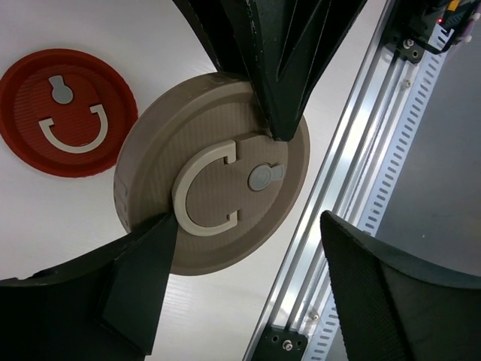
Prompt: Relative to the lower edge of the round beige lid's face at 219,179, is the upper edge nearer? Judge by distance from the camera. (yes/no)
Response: Yes

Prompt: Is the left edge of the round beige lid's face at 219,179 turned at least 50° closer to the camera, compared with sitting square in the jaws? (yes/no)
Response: No

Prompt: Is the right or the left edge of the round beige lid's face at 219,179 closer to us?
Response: Left

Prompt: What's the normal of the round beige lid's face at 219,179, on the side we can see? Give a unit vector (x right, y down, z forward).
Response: x=0.58, y=0.40, z=-0.71

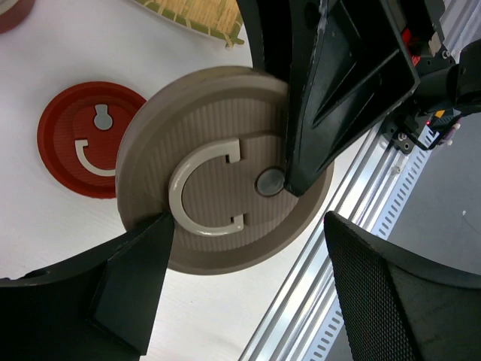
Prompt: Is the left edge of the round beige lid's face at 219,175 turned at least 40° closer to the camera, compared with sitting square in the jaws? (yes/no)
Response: No

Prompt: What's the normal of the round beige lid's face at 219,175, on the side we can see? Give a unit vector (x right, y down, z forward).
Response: x=0.33, y=0.45, z=-0.83

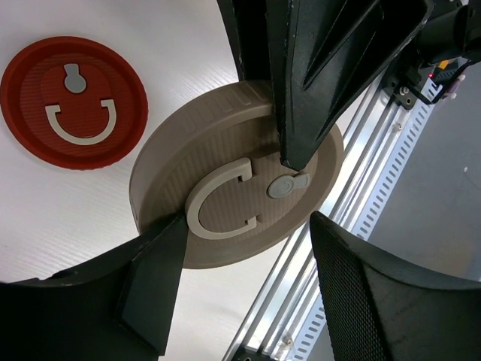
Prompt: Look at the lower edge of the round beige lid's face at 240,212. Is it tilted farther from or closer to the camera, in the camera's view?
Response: Farther

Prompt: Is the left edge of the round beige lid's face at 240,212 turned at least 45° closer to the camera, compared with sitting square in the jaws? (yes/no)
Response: No

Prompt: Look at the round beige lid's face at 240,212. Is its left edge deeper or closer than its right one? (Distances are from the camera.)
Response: Closer

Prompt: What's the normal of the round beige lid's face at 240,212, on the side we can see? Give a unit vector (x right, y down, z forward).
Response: x=0.44, y=0.62, z=-0.65

